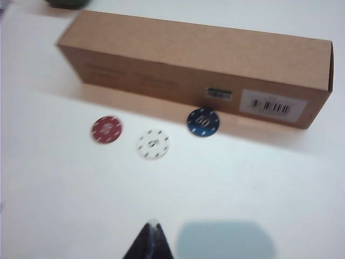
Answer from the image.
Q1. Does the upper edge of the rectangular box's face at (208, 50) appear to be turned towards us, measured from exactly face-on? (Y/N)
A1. N

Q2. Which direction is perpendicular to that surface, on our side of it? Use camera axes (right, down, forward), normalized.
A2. (-0.15, -0.44, -0.89)

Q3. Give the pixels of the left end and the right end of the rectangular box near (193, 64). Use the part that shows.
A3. (58, 39) and (331, 90)

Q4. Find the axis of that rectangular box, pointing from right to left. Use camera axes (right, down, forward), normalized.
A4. (-0.93, -0.25, 0.26)

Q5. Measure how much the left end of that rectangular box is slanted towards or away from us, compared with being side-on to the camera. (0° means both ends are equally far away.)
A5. 18 degrees away from us

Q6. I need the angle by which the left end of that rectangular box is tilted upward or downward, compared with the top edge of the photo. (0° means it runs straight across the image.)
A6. 11 degrees upward

